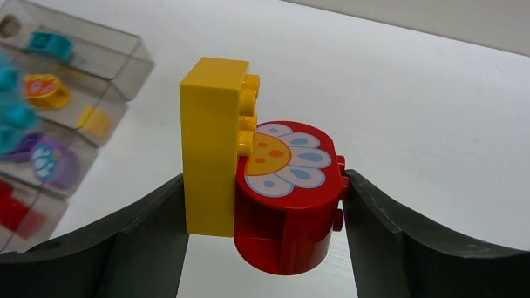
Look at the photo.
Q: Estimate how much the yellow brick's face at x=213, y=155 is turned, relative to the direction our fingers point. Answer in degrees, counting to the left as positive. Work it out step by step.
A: Normal (right, down, forward): (-0.05, 0.44, -0.90)
Fingers: (0.02, -0.79, 0.61)
Result: 1
